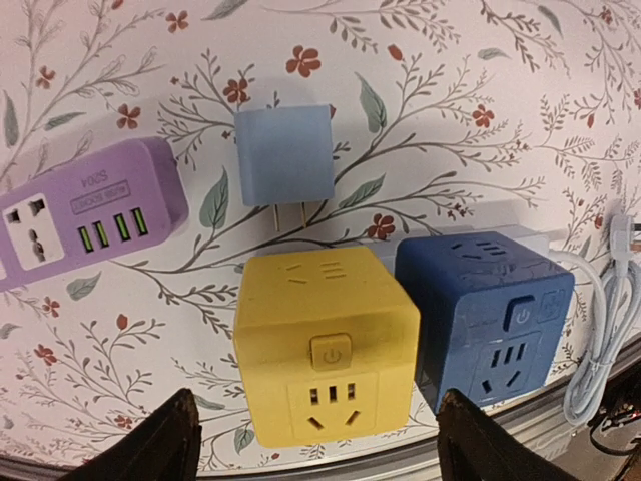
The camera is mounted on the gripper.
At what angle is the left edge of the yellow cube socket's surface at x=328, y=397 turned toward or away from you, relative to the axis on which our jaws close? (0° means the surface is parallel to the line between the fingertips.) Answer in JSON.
{"direction": "toward", "degrees": 7}
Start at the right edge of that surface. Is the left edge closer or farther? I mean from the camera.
closer
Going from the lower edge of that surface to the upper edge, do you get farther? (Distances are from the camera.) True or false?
false
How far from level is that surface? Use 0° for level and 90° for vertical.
1 degree
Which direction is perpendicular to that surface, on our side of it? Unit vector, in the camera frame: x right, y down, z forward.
(0.13, 0.29, -0.95)
